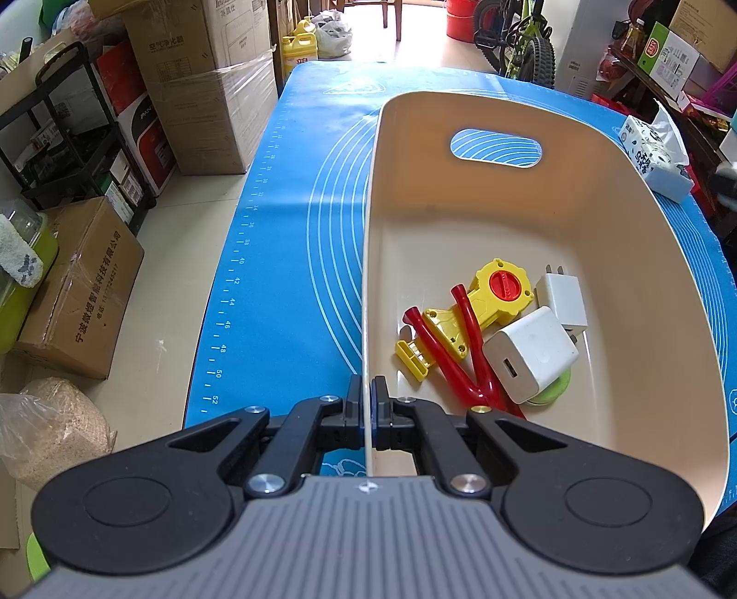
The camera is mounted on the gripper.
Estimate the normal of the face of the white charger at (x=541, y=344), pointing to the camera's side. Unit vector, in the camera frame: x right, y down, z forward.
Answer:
x=0.05, y=-0.45, z=-0.89
